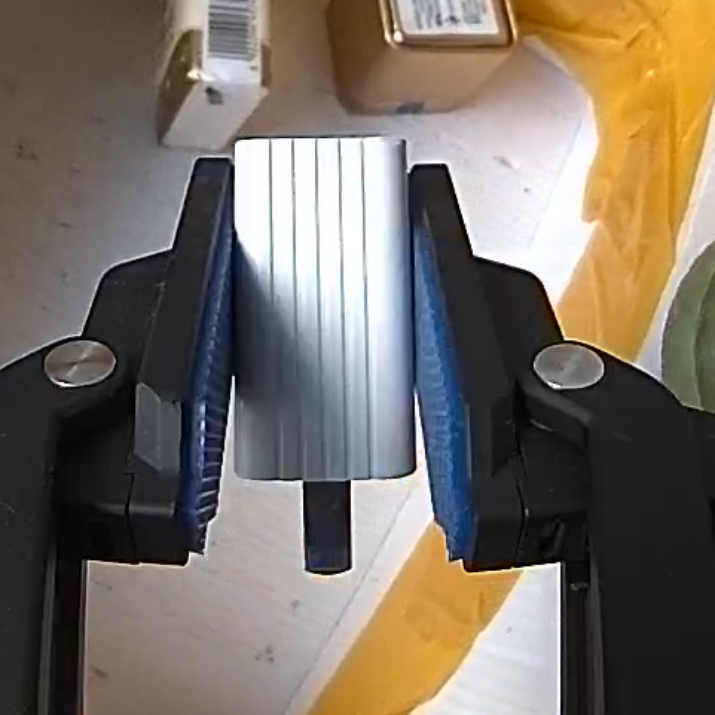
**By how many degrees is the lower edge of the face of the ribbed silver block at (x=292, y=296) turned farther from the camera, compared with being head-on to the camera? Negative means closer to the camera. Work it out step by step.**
Normal (right, down, forward): x=-0.01, y=0.15, z=-0.99
Result: 5

